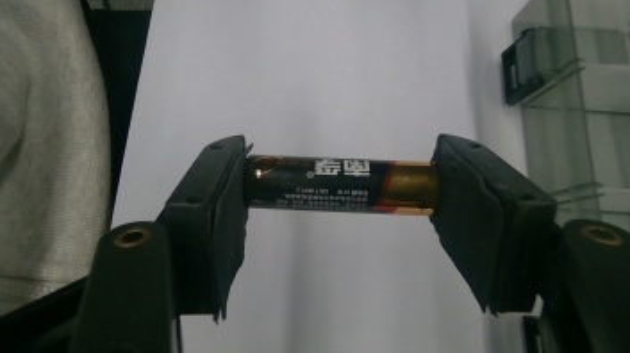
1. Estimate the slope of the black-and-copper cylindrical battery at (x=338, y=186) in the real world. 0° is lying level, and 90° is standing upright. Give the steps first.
Ends: right (x=436, y=192); left (x=244, y=181)
Axis, left to right (right, down, forward): x=1.00, y=0.06, z=-0.01
Up: x=0.06, y=-0.20, z=-0.98
Result: 4 deg
